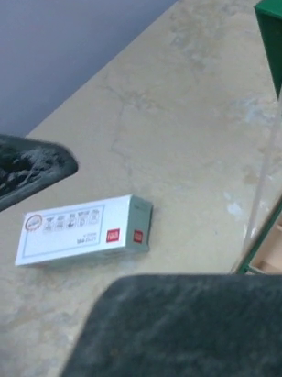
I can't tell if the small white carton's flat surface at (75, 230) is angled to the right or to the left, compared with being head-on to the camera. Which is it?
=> Left
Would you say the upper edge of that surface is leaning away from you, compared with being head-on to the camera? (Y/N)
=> Y
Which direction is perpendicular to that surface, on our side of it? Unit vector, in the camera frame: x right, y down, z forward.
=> [-0.55, -0.34, -0.76]
